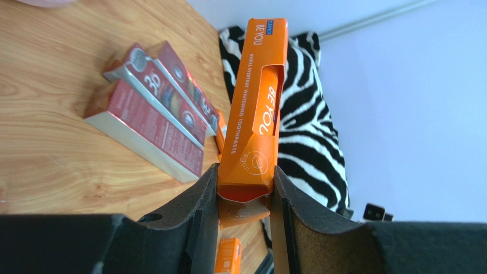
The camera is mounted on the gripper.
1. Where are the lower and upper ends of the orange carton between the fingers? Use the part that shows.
(240, 230) and (267, 16)
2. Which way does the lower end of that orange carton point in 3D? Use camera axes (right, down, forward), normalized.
[-0.13, 0.85, -0.51]
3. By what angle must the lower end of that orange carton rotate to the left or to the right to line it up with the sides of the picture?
turn it right by 7 deg
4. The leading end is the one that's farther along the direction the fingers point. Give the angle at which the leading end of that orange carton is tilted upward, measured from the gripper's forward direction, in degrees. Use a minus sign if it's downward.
9
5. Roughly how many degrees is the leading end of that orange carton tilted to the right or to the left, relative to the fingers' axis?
right by 6 deg
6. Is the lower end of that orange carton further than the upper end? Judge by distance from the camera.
nope
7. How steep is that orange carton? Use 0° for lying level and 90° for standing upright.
7 deg
